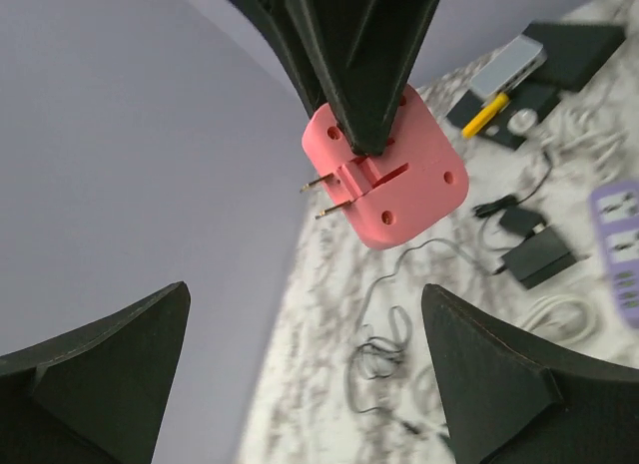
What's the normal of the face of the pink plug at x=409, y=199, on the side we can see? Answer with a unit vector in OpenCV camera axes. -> [0.26, -0.19, -0.95]
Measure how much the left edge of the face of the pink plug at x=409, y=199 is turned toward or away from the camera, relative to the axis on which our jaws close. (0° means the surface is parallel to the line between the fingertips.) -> Toward by 16 degrees.
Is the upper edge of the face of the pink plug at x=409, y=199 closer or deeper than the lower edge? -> Deeper.
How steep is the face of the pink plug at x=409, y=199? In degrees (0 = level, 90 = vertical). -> 64 degrees.
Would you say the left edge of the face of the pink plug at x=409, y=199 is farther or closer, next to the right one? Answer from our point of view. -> Closer.
